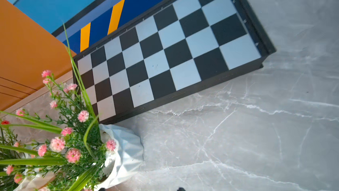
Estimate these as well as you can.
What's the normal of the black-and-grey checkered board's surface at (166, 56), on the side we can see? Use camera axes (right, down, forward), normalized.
x=-0.19, y=-0.32, z=-0.93
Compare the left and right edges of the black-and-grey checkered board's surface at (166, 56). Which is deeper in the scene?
Left.
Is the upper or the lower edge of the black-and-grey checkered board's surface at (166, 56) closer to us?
Lower.
